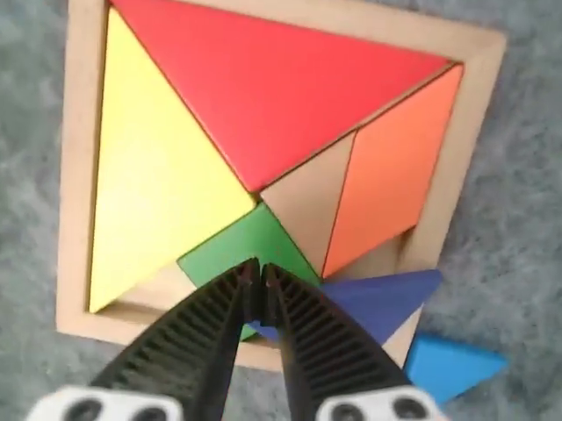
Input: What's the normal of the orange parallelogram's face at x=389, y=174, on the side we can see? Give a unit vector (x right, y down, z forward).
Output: (-0.02, 0.27, -0.96)
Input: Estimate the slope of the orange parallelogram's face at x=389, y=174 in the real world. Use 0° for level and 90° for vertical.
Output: 1°
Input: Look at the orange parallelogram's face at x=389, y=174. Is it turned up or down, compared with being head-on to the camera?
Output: Down
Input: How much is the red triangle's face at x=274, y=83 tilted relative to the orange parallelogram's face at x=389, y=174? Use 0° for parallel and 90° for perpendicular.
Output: 1°
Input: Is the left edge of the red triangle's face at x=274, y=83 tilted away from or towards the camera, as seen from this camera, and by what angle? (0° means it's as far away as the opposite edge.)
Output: 2° away from the camera
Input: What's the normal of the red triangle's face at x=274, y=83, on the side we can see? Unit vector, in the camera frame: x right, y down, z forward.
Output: (-0.01, 0.26, -0.97)
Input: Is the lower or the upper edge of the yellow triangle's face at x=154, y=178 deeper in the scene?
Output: The lower edge
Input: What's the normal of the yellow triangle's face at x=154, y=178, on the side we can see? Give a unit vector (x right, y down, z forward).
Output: (-0.04, 0.28, -0.96)
